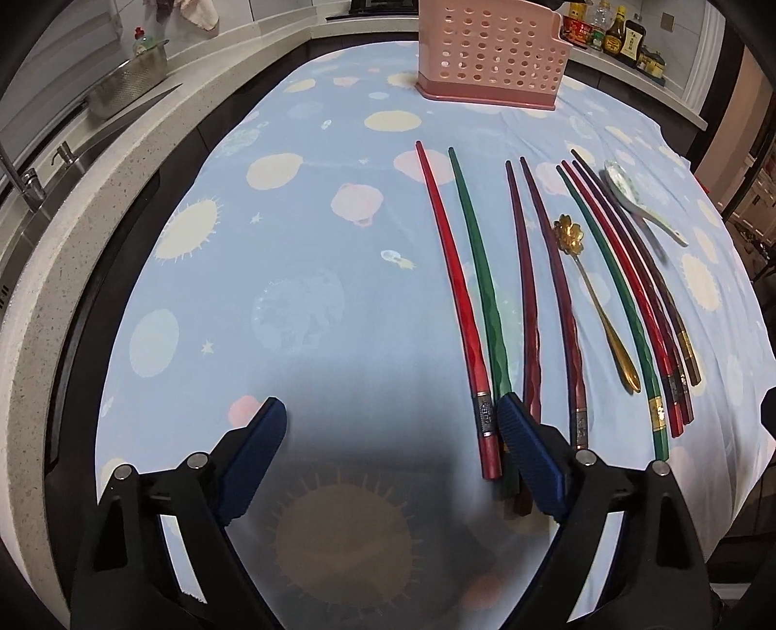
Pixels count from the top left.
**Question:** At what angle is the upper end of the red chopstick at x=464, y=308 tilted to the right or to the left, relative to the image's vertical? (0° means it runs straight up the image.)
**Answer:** left by 13 deg

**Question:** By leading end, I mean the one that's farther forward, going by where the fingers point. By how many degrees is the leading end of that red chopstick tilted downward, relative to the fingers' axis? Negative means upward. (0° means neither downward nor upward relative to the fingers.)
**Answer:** -48

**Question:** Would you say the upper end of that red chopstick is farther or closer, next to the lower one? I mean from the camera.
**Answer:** farther

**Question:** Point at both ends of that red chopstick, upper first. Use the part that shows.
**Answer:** x=417, y=141 and x=493, y=479

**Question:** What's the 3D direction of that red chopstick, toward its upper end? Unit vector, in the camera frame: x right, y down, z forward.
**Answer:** (-0.08, -0.89, 0.45)

